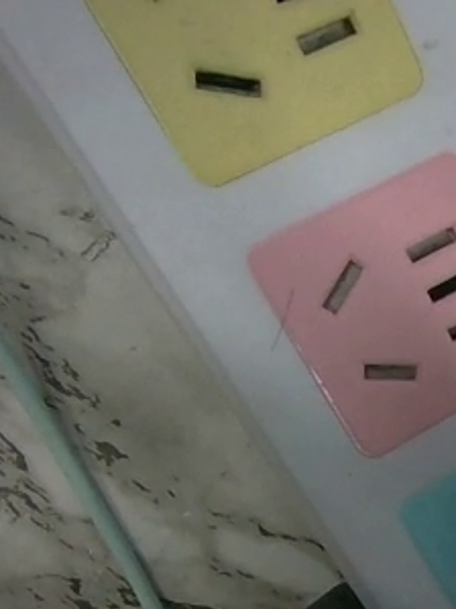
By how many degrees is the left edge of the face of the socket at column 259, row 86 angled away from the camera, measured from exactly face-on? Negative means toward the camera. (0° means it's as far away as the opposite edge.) 1
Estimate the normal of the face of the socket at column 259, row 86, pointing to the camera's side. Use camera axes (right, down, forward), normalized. x=-0.07, y=-0.02, z=-1.00
